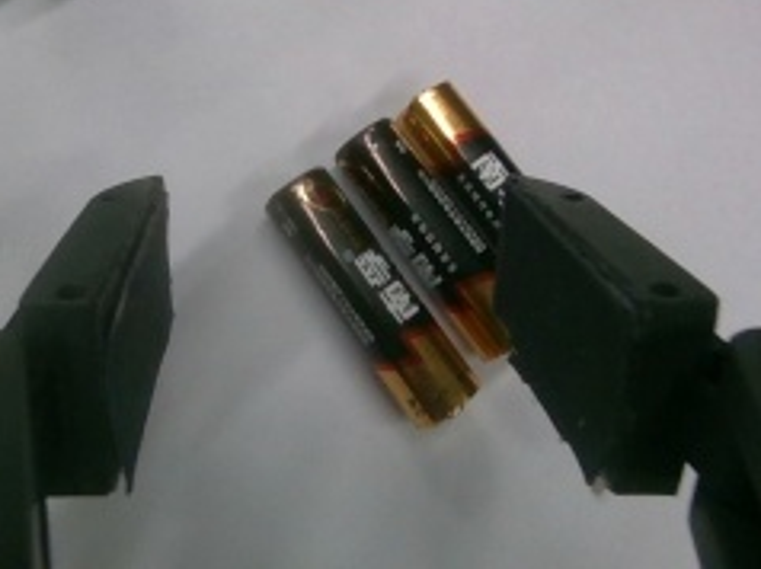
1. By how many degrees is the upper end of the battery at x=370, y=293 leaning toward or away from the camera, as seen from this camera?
Toward by 2°.
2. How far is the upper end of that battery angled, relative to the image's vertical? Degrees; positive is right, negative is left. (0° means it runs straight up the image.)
-34
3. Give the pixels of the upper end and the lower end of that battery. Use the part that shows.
x=293, y=180 and x=453, y=415
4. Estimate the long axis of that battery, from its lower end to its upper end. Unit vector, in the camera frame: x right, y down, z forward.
(-0.56, -0.83, -0.02)
